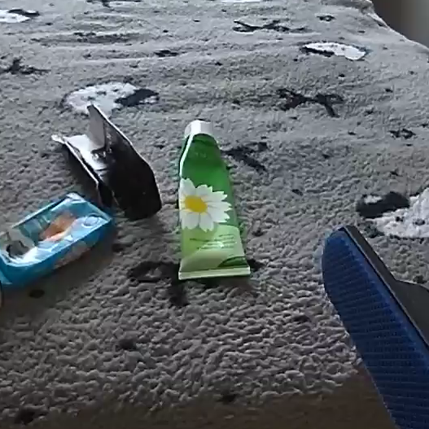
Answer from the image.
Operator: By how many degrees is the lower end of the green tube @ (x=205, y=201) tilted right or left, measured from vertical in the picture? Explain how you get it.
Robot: Ends: lower (x=215, y=283); upper (x=193, y=120)
Result: 7° right.
